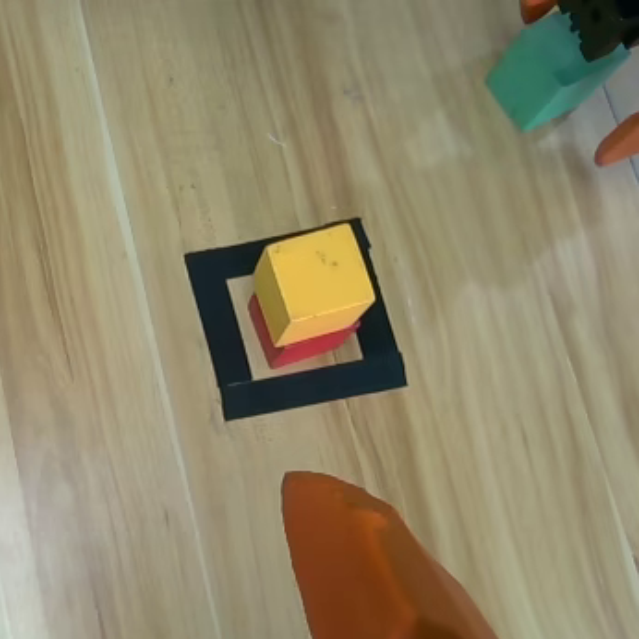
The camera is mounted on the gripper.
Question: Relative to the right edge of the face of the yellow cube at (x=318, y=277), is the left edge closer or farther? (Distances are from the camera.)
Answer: Closer.

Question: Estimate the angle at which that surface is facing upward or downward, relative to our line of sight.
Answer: 24 degrees up.

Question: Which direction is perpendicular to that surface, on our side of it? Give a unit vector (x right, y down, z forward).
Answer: (0.21, -0.35, -0.91)

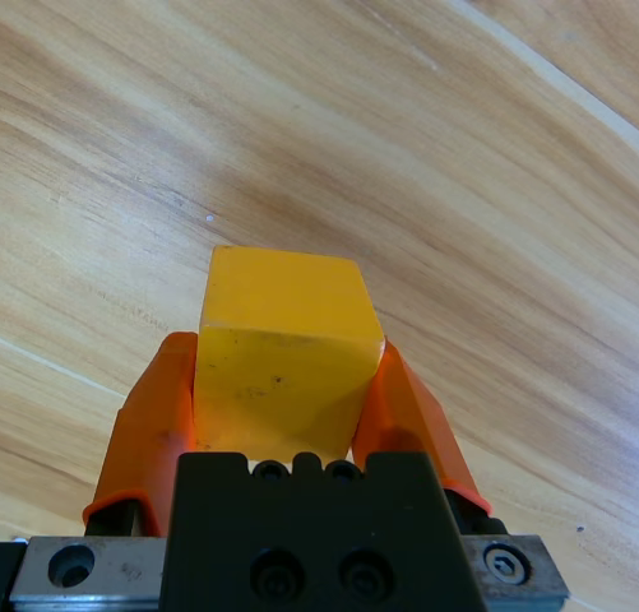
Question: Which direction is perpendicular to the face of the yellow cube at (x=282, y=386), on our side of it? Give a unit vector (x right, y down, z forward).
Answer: (0.11, 0.50, -0.86)

